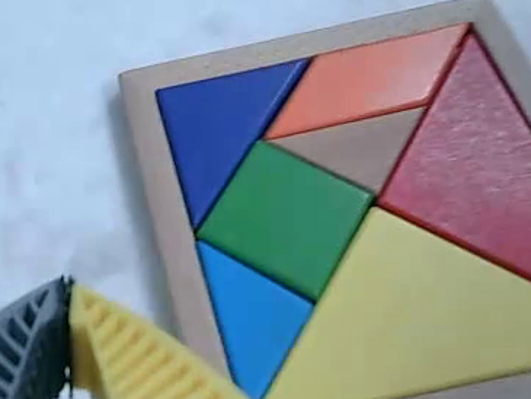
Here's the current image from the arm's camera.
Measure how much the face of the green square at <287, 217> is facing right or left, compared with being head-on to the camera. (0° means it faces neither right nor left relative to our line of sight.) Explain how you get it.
Normal (right, down, forward): x=0.10, y=-0.44, z=-0.89
Result: 8° right
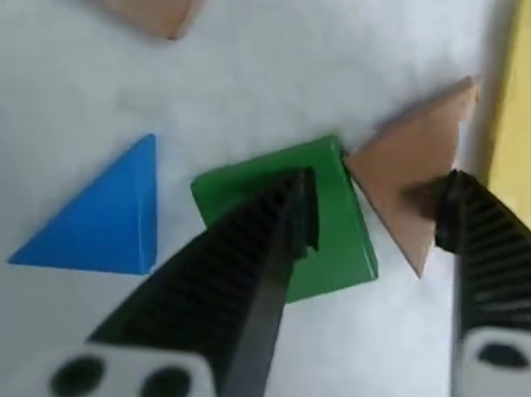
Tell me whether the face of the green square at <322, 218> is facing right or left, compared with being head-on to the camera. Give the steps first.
Normal (right, down, forward): x=-0.25, y=0.36, z=-0.90
Result: left
